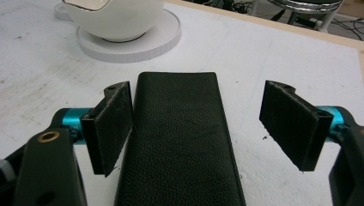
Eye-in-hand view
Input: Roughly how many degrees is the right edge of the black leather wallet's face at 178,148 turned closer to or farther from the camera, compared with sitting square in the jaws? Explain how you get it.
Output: Normal (right, down, forward): x=0.02, y=-0.66, z=-0.75
Line between the fingertips: x=1.00, y=0.01, z=0.01
Result: 1° farther
